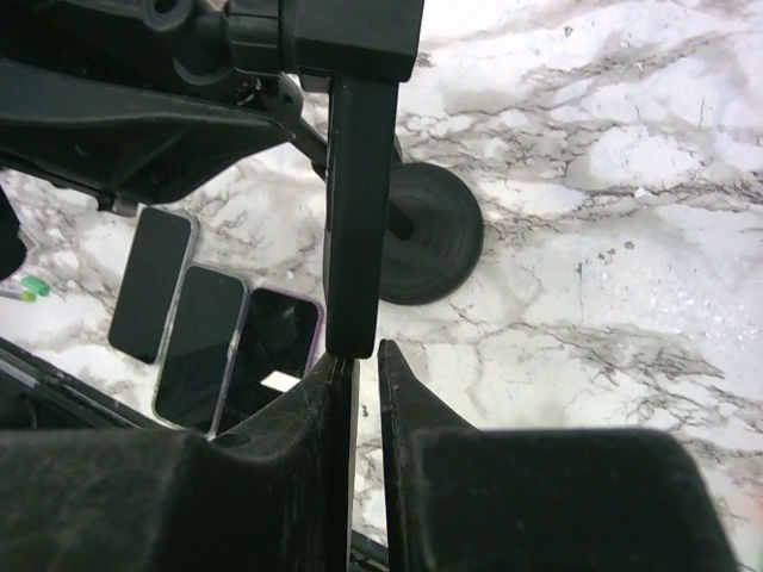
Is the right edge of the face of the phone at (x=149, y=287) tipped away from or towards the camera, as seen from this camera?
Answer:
Towards
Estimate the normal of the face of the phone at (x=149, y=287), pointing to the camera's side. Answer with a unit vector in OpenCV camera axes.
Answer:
(-0.34, -0.06, -0.94)
